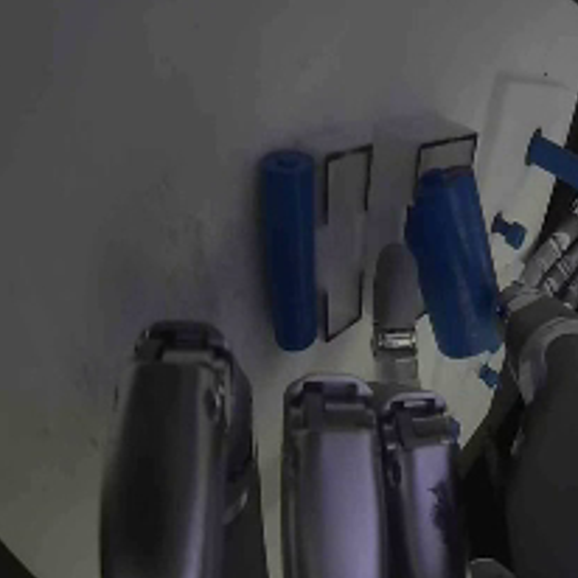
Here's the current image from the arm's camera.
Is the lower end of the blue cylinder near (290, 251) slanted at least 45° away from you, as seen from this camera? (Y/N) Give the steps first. Ends: lower (299, 350); upper (284, 150)
Axis, upper to lower (right, down, forward): (0.10, 0.82, 0.56)
Result: N
